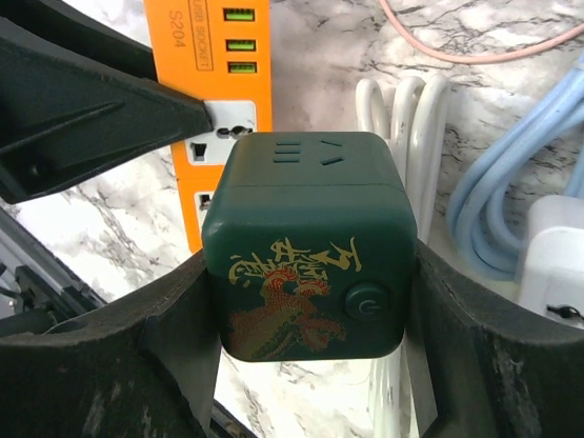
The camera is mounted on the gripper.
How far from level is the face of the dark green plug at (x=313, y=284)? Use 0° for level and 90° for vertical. 40°
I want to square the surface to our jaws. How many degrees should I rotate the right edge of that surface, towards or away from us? Turn it towards us by 3°
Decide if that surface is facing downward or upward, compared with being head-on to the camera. Down
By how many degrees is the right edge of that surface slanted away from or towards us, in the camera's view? 0°
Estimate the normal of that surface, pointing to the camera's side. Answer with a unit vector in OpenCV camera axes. (-0.04, 0.54, -0.84)
